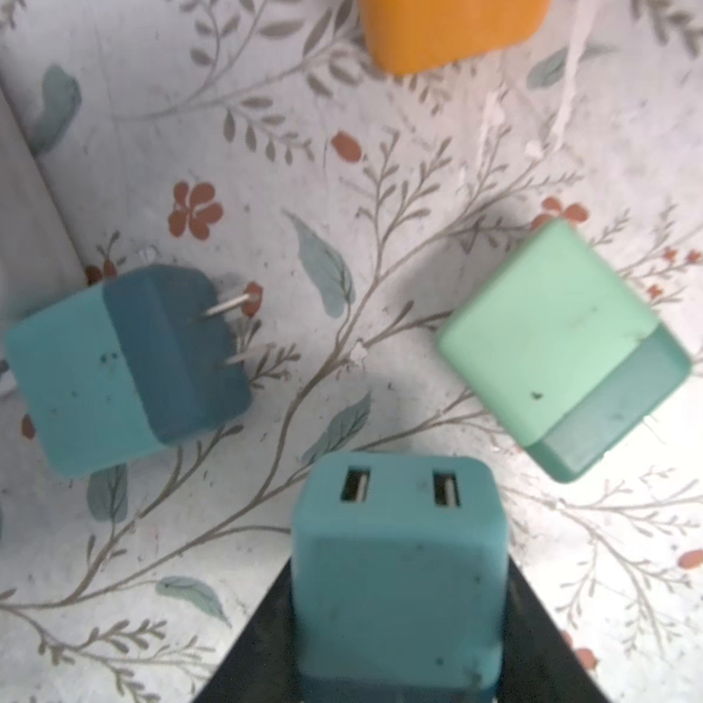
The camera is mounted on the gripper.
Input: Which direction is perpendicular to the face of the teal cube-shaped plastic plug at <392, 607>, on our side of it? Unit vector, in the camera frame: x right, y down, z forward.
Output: (-0.15, 0.22, -0.96)
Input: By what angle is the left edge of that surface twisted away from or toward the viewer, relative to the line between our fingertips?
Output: 3 deg away.
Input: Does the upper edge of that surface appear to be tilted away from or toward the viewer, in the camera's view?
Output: Toward.
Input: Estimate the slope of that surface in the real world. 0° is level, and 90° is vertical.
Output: 6 deg.
